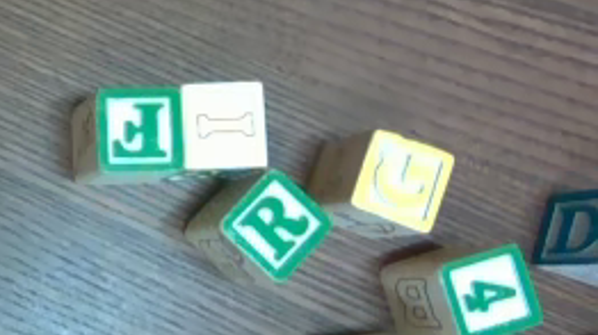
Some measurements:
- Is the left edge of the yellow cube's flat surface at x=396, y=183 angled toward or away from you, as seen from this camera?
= Toward
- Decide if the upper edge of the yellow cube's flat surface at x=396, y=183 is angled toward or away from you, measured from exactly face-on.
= Away
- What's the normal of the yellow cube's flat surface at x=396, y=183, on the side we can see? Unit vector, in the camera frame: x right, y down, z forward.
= [0.52, -0.15, -0.84]
